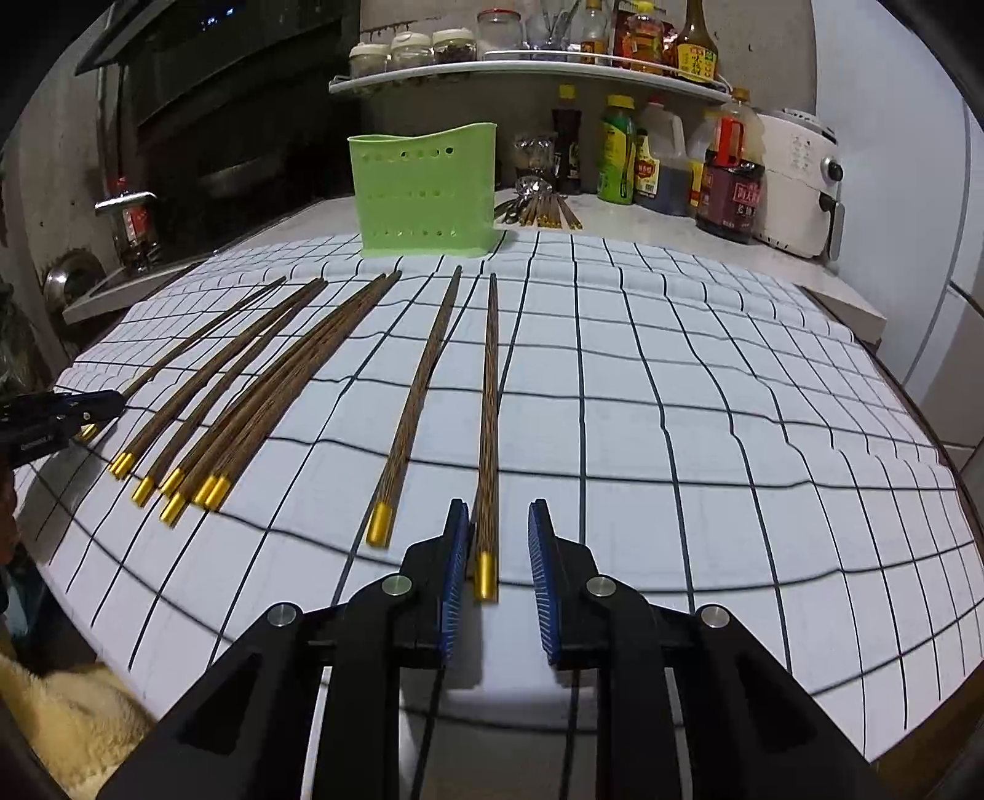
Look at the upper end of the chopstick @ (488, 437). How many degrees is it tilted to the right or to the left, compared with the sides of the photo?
right by 1°
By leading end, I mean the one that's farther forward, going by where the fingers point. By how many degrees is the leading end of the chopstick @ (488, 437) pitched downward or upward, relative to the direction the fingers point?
up by 28°
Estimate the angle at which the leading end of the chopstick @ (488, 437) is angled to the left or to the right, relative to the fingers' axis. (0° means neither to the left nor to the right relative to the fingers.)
0°
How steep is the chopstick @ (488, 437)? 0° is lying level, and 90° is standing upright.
1°
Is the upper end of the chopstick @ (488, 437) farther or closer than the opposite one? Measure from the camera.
farther
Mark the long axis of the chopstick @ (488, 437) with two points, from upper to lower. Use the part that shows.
(493, 273) and (485, 601)
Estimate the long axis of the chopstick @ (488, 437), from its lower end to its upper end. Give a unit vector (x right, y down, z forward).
(0.01, -0.64, 0.77)
